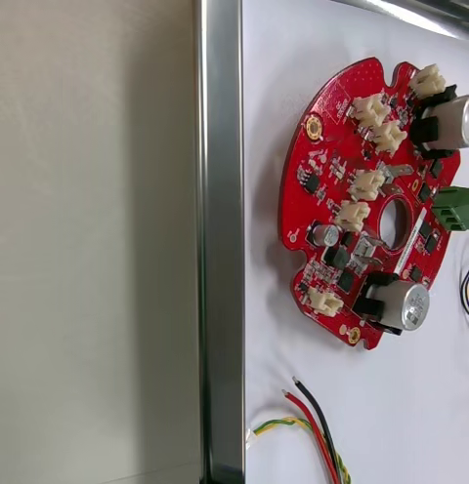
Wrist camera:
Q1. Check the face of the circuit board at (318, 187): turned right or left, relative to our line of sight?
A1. Right.

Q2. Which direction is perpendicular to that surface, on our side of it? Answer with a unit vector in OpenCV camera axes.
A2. x=0.48, y=0.00, z=-0.88

